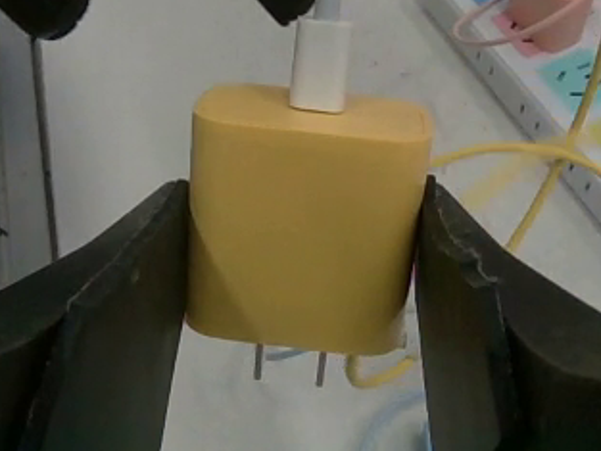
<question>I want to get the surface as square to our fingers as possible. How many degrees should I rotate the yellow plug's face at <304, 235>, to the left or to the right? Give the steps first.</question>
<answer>Normal (right, down, forward): [-0.06, 0.40, -0.91]
Fingers: [0.03, -0.86, 0.51]
Result: Turn it 1 degree right.</answer>
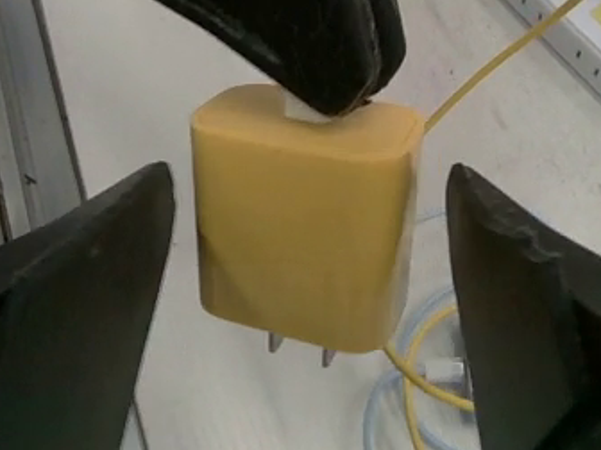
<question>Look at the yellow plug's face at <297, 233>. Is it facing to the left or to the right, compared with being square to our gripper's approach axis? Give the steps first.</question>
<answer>Normal (right, down, forward): [-0.30, 0.48, -0.82]
Fingers: [0.04, -0.87, 0.49]
Result: Left.</answer>
